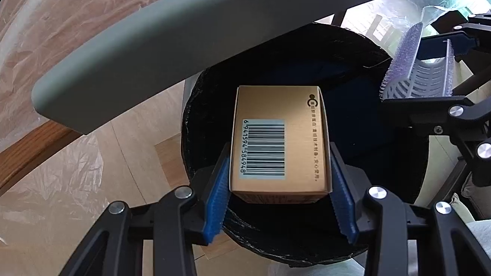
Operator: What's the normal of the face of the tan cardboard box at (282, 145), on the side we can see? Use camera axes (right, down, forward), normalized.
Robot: x=-0.12, y=-0.36, z=-0.93
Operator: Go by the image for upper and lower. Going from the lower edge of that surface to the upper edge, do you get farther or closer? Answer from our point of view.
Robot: farther
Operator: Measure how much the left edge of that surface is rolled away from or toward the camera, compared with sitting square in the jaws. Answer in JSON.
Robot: {"direction": "none", "degrees": 0}
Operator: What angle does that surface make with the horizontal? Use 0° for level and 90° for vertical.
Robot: 9 degrees
